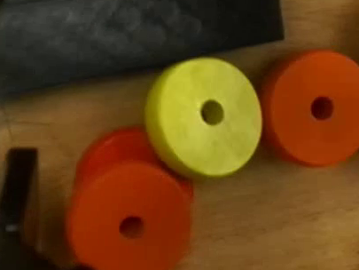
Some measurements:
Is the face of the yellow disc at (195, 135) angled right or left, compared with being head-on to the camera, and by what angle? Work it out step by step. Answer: Normal (right, down, forward): (0.36, -0.06, -0.93)
Result: Right by 22°
